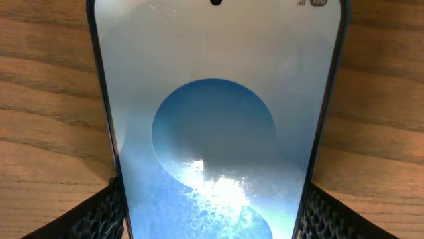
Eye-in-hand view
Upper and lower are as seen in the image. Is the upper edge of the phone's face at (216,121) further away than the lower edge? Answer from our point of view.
No
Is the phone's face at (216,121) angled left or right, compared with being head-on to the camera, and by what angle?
0 deg
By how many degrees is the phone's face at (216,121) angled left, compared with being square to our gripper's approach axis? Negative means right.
0
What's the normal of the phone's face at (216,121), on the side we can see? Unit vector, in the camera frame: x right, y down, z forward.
[-0.02, 0.38, -0.93]
